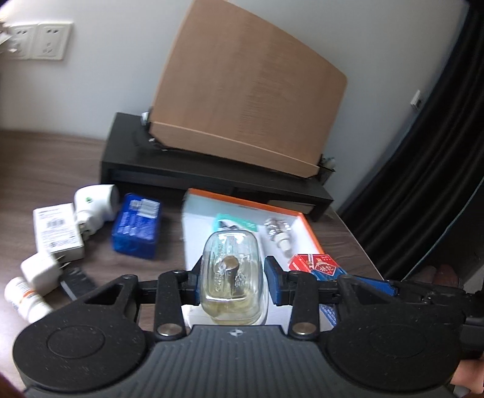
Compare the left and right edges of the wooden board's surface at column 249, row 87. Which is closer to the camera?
The left edge
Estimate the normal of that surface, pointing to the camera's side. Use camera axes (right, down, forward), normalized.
(0.43, 0.44, -0.79)
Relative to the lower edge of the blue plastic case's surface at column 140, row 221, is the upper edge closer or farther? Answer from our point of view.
Farther
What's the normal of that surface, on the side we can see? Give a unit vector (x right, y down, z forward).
(0.42, -0.75, -0.50)
